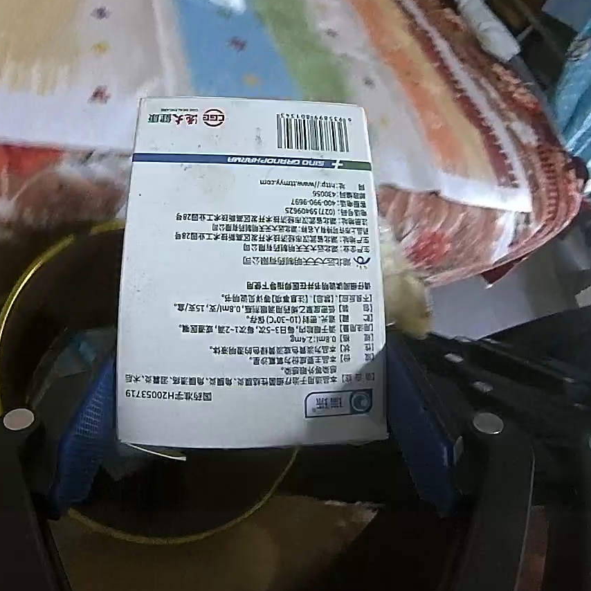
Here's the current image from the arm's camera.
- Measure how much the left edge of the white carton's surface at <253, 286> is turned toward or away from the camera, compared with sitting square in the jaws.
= Toward by 4 degrees
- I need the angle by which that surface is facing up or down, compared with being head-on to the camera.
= Up by 11 degrees
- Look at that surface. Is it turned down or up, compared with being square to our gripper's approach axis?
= Up
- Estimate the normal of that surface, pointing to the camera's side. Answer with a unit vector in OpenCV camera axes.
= (0.18, -0.17, -0.97)
